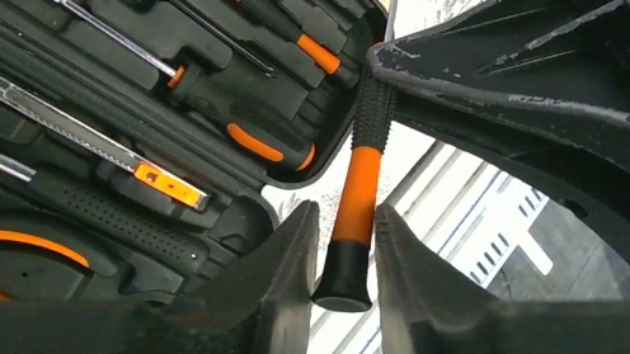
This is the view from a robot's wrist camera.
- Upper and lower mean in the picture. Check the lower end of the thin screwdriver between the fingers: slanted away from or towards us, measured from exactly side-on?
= towards
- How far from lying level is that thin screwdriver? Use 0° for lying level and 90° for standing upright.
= 29°
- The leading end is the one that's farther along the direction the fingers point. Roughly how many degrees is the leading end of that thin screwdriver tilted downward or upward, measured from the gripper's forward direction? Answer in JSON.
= {"direction": "up", "degrees": 8}
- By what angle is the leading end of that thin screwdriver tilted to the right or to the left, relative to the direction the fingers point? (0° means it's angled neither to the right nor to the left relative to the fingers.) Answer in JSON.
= {"direction": "right", "degrees": 8}
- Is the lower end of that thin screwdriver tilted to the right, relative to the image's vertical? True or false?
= false
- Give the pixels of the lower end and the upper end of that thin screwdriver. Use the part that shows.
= [340, 312] and [379, 68]
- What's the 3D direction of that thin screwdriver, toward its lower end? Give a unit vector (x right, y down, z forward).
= x=-0.19, y=0.87, z=-0.46
